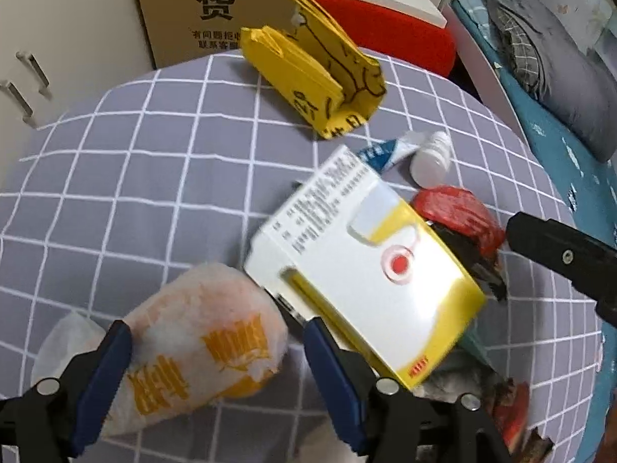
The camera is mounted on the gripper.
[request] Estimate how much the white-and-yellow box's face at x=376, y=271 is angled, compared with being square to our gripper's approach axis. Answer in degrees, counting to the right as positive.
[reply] -17
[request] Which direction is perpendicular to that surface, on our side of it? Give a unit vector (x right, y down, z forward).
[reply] x=0.03, y=-0.15, z=-0.99
